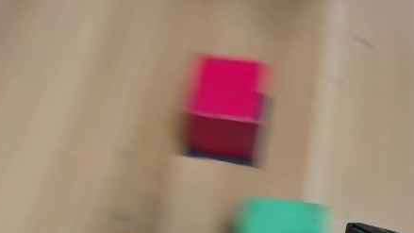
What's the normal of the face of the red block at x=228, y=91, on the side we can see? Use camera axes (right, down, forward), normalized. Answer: [-0.05, -0.54, -0.84]
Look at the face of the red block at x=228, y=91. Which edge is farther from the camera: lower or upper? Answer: the upper edge
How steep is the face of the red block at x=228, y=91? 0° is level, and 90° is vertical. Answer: 4°
